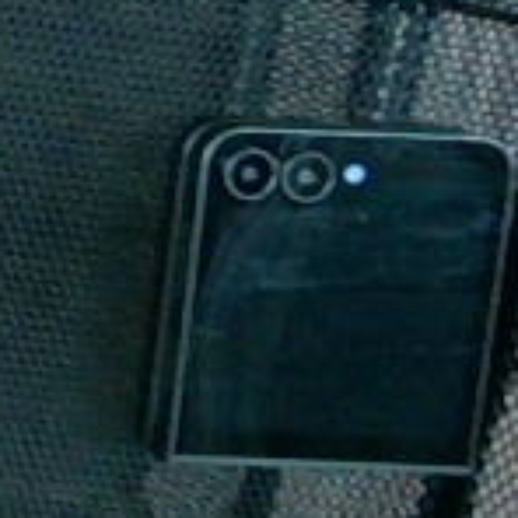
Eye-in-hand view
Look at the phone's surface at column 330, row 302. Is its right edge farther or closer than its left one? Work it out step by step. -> Normal (right, down, forward): x=0.49, y=0.27, z=-0.83
Result: Farther.
